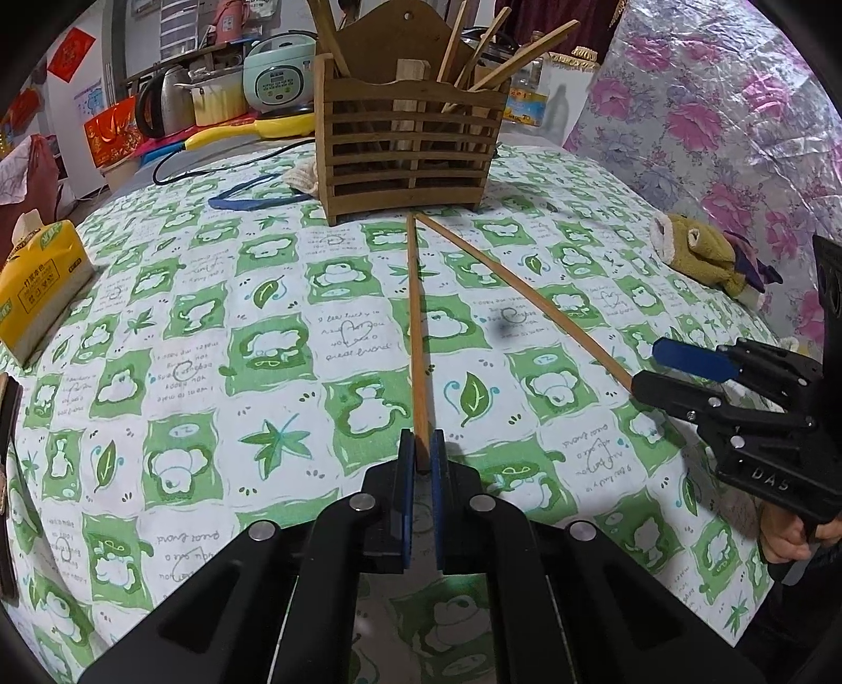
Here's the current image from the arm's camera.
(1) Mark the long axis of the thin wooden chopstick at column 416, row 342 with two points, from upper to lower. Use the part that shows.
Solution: column 410, row 212 and column 423, row 471
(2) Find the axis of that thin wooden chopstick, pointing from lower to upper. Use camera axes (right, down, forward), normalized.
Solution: (-0.05, -0.76, 0.65)
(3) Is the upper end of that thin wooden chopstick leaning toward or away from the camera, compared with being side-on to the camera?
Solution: away from the camera
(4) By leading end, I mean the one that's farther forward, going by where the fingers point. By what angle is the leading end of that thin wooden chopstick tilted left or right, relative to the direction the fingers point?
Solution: left by 3°
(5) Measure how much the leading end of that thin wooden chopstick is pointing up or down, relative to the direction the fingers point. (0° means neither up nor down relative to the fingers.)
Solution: up by 37°
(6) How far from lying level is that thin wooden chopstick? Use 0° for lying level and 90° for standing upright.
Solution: 1°
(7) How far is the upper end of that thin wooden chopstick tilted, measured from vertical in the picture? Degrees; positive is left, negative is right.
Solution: 3
